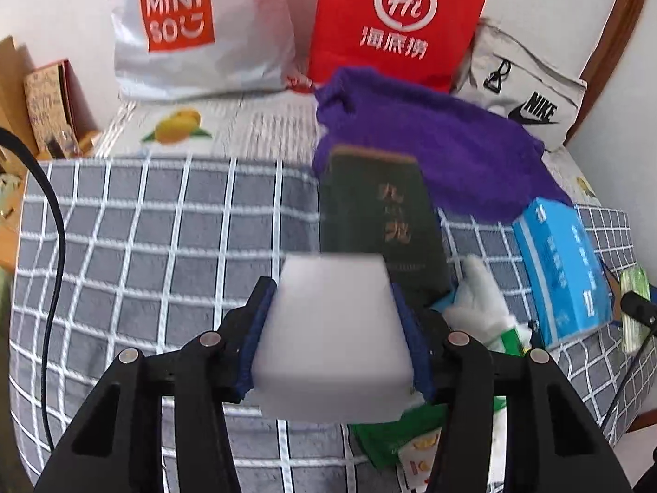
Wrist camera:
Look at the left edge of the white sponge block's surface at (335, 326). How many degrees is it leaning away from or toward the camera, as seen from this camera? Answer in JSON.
{"direction": "toward", "degrees": 3}
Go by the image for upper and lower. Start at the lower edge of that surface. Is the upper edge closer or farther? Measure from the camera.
farther
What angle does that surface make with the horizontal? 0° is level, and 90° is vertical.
32°
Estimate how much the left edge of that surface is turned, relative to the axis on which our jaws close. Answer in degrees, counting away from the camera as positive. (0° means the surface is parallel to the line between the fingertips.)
-1
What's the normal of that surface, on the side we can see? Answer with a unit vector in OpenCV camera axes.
(0.03, -0.88, -0.48)
